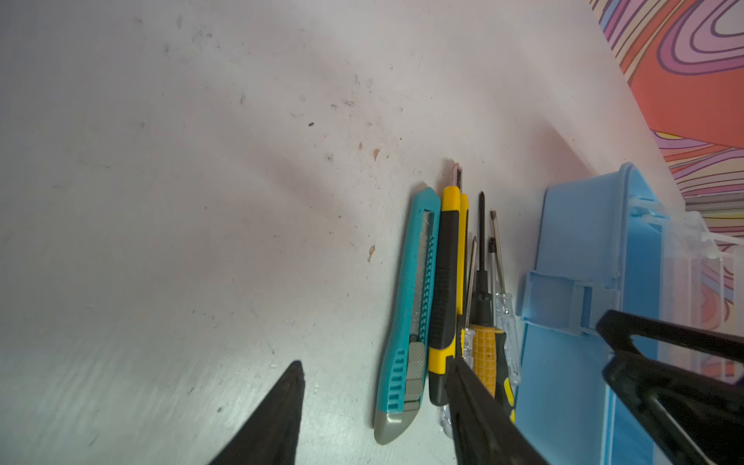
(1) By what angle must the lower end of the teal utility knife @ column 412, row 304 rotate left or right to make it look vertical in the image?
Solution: turn it 8° right
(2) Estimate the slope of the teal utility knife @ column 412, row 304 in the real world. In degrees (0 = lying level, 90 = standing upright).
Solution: 2°
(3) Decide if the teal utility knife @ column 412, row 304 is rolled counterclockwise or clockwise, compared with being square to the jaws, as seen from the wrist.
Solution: clockwise
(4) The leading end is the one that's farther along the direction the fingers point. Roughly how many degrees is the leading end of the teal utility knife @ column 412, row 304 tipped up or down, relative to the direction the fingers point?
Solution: 52° up
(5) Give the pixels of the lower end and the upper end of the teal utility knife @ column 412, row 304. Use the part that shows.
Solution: column 393, row 448 and column 427, row 187
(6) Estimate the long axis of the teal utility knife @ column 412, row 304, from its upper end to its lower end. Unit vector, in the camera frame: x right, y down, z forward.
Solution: x=-0.17, y=0.97, z=-0.17
